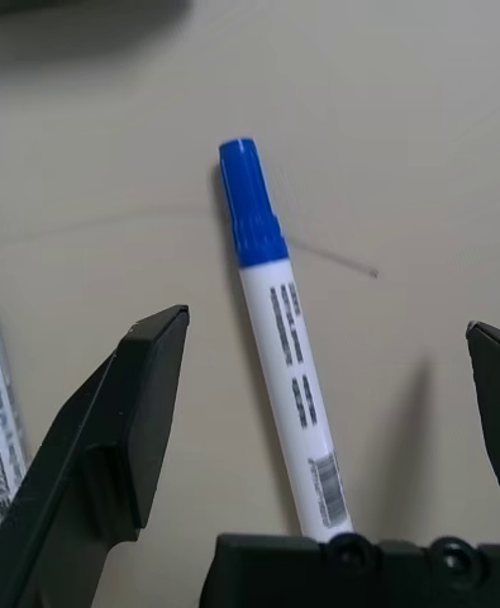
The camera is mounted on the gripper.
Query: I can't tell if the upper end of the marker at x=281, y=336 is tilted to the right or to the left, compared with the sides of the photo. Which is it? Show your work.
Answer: Ends: upper x=234, y=140; lower x=330, y=540
Result: left
